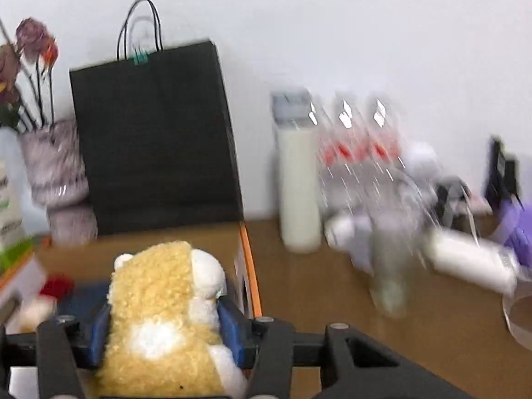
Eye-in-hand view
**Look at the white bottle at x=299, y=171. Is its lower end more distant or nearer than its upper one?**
More distant.

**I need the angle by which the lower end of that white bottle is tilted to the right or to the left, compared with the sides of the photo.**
1° to the right.

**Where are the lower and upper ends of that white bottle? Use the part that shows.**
x=298, y=252 and x=295, y=90

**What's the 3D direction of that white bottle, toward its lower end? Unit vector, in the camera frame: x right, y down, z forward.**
x=0.03, y=0.94, z=0.35

